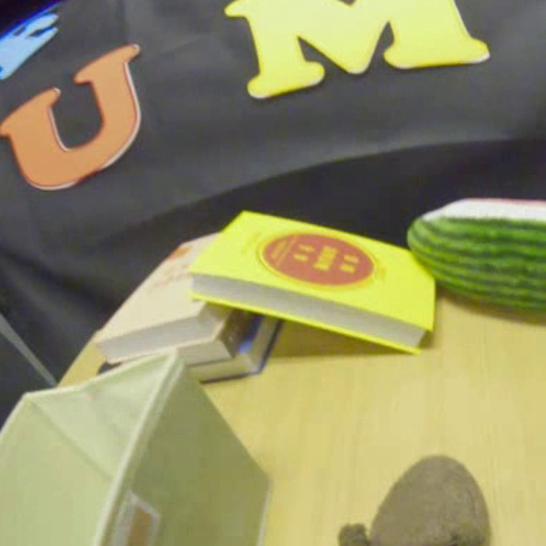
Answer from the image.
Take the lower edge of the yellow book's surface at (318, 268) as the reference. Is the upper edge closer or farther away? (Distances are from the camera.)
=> farther away
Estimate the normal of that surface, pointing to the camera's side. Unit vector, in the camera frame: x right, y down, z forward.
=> (0.15, -0.83, -0.53)
